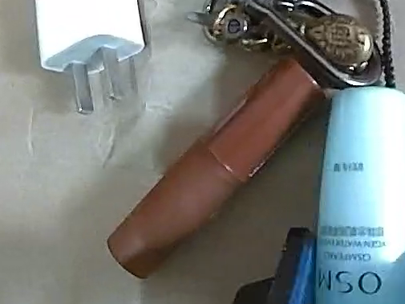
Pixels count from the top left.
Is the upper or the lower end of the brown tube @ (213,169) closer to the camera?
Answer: The upper end.
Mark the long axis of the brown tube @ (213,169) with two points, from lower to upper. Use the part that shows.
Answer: (121,266) and (308,74)
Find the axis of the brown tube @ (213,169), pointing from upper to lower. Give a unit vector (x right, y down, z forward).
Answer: x=-0.70, y=0.70, z=0.14
